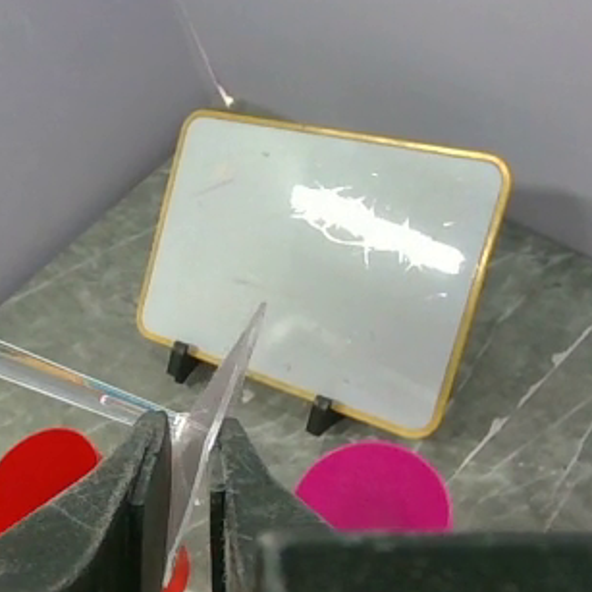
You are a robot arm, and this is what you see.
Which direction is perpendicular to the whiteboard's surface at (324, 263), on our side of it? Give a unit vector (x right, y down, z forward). (-0.48, -0.08, -0.87)
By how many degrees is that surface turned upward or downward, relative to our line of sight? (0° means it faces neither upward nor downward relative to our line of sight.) Up by 7 degrees
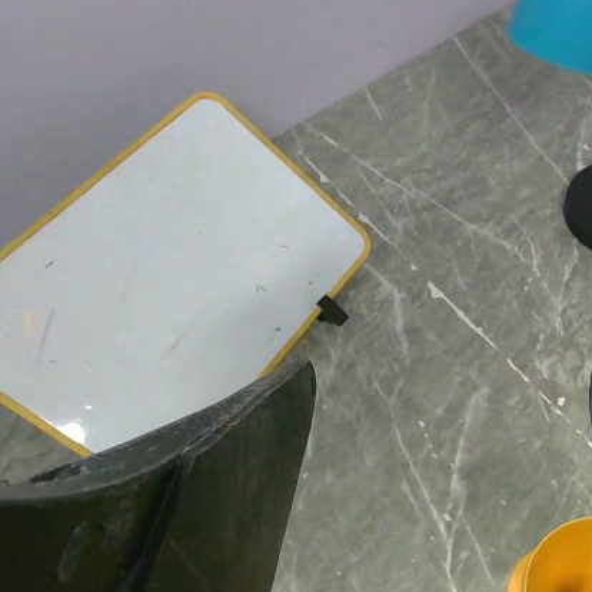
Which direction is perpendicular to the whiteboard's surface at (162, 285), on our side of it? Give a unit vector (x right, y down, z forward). (0.22, -0.16, -0.96)
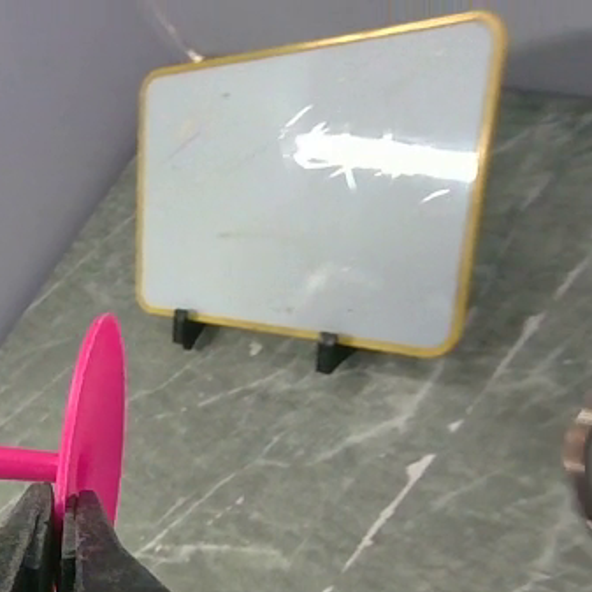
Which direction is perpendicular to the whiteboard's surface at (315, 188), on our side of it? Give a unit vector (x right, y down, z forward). (-0.54, 0.07, -0.84)
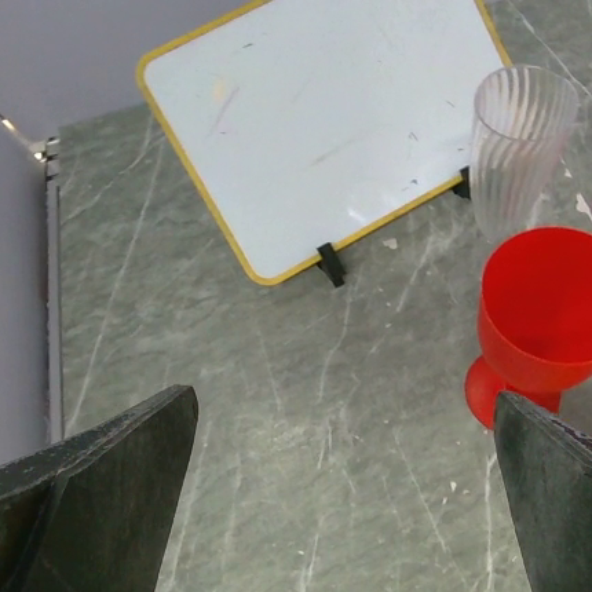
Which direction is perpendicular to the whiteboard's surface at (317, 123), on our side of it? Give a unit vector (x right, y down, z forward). (0.08, 0.03, -1.00)
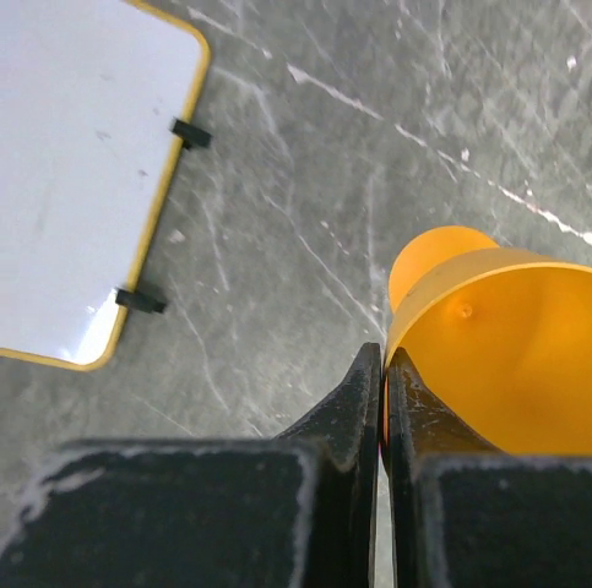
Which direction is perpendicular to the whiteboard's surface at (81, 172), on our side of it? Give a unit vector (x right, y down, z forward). (0.22, 0.08, -0.97)
